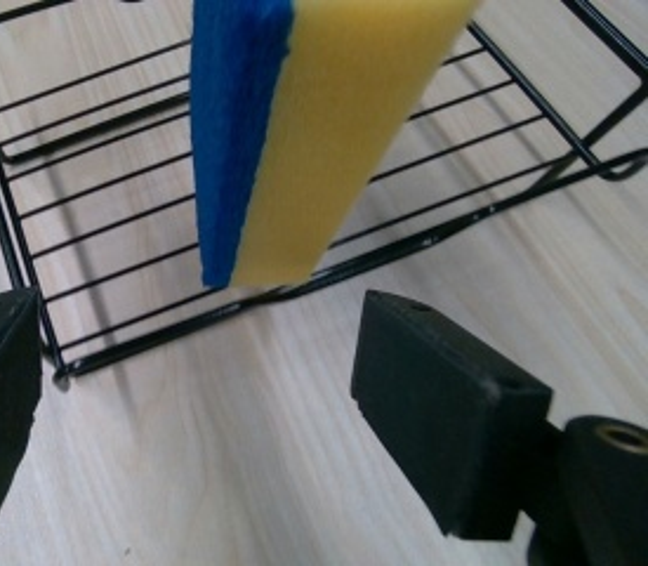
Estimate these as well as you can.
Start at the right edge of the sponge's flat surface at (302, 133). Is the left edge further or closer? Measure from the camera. closer
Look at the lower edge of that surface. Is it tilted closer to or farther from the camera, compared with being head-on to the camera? farther from the camera
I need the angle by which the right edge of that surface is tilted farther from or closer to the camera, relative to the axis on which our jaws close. farther from the camera by 3 degrees
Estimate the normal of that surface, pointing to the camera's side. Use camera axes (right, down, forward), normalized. x=0.18, y=0.91, z=-0.37
